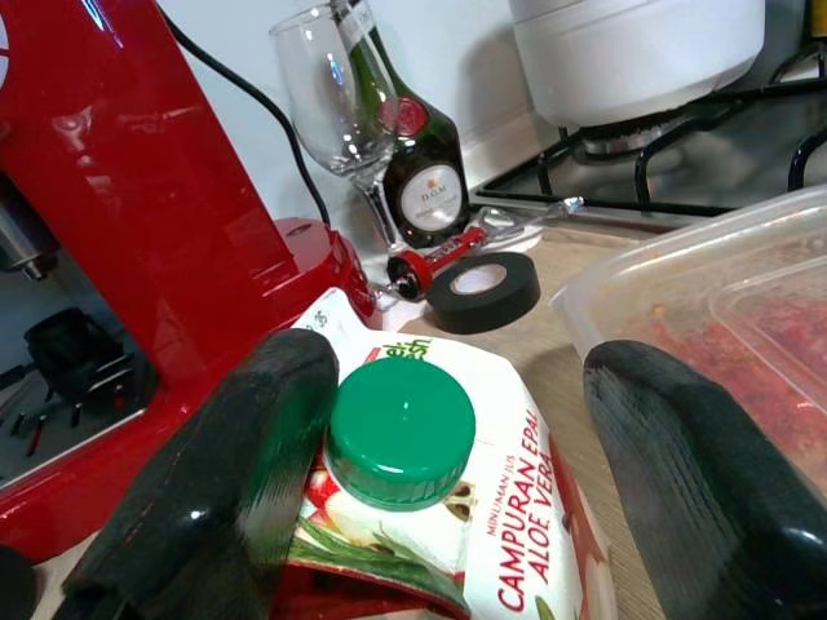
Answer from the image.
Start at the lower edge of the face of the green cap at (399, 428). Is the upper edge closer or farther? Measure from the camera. farther
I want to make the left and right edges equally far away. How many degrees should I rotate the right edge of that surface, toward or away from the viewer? turn it 1 degree toward the viewer
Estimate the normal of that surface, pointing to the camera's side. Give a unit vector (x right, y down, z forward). (0.04, -0.78, -0.62)
